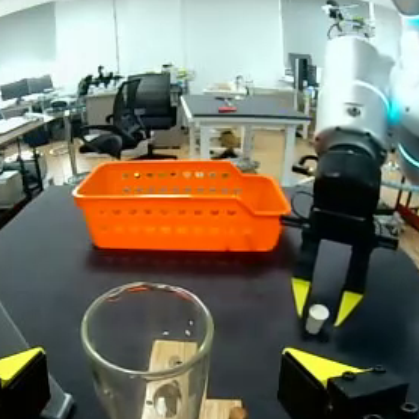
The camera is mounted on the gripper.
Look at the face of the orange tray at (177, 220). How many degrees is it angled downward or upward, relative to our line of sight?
Down by 38°.

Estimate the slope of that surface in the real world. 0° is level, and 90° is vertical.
80°.

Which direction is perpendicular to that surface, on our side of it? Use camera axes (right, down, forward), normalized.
[0.00, 0.58, -0.81]

